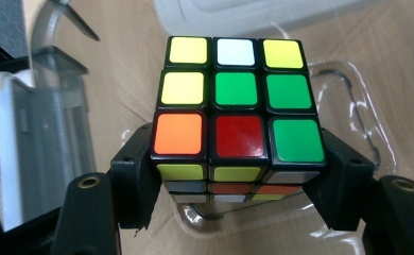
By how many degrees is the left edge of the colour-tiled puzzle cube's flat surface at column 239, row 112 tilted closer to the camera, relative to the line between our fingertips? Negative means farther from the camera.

-1

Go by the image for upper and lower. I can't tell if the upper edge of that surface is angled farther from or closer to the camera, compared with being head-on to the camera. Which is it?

Farther

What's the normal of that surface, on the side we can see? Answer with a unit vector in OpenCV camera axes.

[-0.01, -0.45, -0.89]

